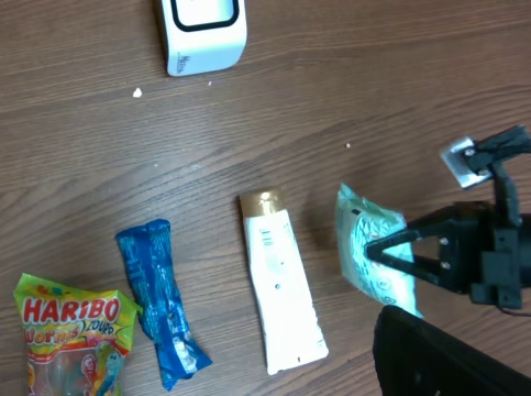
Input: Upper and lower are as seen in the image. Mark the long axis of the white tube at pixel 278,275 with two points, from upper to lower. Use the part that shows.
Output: 256,191 and 302,370
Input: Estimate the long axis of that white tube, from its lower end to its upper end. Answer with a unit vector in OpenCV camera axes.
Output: x=-0.24, y=-0.95, z=-0.18
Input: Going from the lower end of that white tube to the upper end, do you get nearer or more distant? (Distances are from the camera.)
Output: nearer
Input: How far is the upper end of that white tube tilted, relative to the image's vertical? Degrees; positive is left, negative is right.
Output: 14
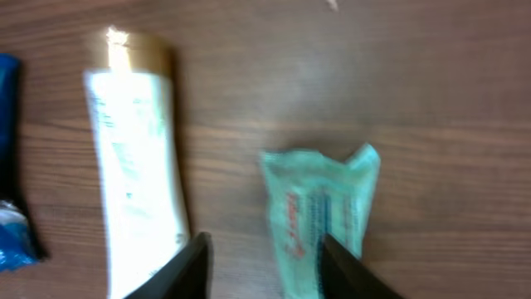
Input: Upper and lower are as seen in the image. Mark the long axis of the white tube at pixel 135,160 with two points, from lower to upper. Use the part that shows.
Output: 154,289 and 118,29
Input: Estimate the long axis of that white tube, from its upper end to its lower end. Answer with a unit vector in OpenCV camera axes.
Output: x=0.03, y=0.98, z=0.22
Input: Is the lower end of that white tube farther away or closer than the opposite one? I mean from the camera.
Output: farther away
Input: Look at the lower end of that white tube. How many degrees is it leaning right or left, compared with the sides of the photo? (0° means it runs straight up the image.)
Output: right by 8°
